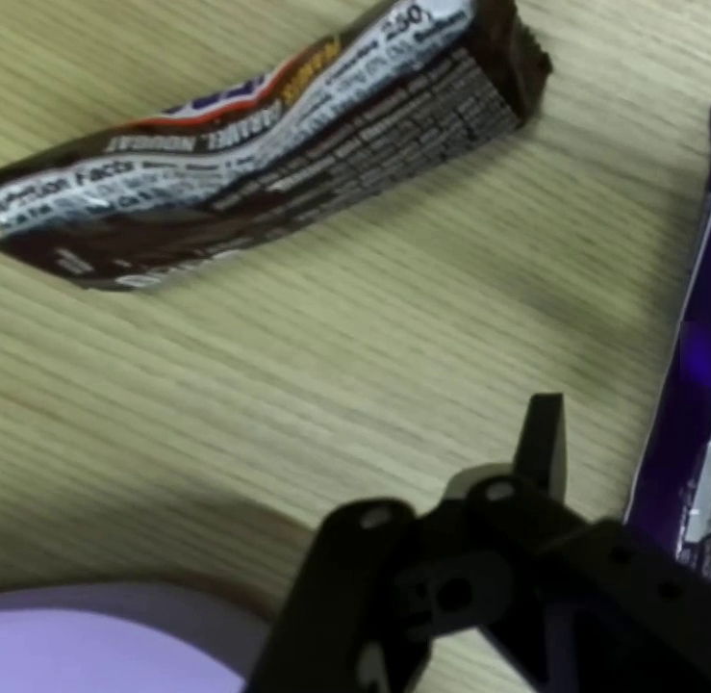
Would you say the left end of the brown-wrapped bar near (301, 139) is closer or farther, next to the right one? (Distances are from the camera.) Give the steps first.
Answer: Ends: left (9, 260); right (541, 39)
Axis, right to left (right, down, forward): [-0.82, 0.31, 0.48]
Result: farther
